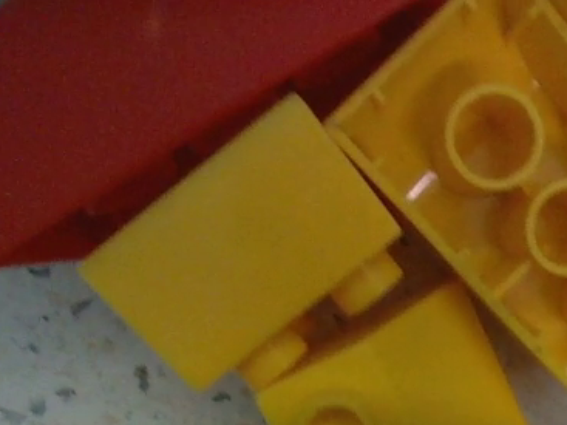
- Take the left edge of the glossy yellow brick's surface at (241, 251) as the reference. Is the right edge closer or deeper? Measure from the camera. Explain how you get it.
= Normal (right, down, forward): (-0.12, 0.03, -0.99)
Result: Closer
